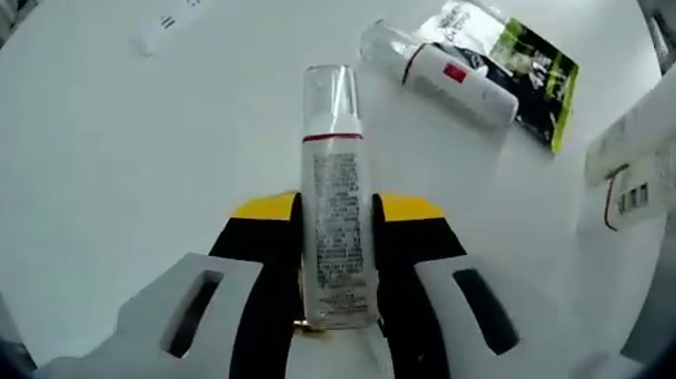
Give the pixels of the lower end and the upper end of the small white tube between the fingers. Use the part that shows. 342,328 and 329,66
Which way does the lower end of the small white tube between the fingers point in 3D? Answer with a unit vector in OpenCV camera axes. (0.05, 0.98, -0.19)
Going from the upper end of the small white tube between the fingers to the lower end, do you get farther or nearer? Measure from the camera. Nearer
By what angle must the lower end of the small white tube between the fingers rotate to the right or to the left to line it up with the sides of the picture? Turn it left by 3°
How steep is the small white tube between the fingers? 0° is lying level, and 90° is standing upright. 2°
